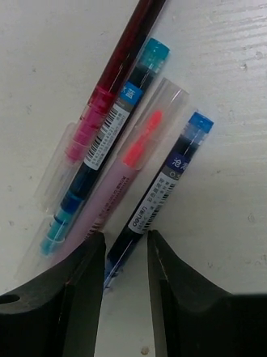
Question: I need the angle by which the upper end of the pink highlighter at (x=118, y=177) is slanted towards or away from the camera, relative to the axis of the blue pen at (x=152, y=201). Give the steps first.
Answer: Ends: upper (x=178, y=86); lower (x=59, y=268)
Axis, lower to upper (right, down, forward): [0.54, -0.79, -0.29]
Other ends: upper (x=205, y=117); lower (x=100, y=284)
Other axis, lower to upper: [0.49, -0.82, -0.29]
Result: 0°

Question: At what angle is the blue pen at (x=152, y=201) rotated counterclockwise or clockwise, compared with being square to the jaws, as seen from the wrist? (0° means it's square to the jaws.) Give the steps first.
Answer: Ends: upper (x=205, y=117); lower (x=100, y=284)
Axis, lower to upper (right, down, forward): [0.49, -0.82, -0.29]
Fingers: [0.00, -0.73, 0.68]
Result: clockwise by 33°

